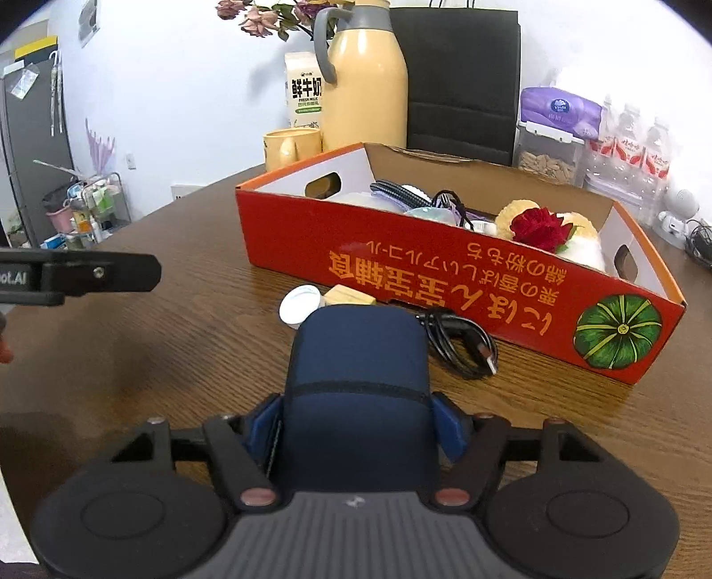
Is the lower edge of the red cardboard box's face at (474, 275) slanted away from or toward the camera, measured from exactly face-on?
away from the camera
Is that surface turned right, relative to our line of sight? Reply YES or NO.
NO
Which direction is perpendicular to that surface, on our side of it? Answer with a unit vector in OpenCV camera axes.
[-0.46, 0.54, -0.70]
